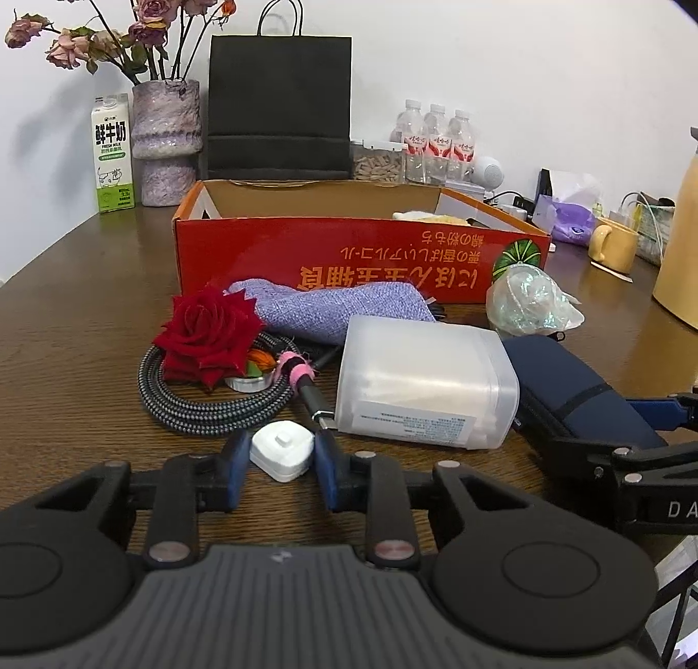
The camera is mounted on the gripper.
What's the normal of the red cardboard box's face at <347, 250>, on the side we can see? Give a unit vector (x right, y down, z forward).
[0.25, 0.54, -0.80]
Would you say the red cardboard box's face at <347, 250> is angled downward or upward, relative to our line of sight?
down
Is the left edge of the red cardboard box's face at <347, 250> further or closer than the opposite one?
closer
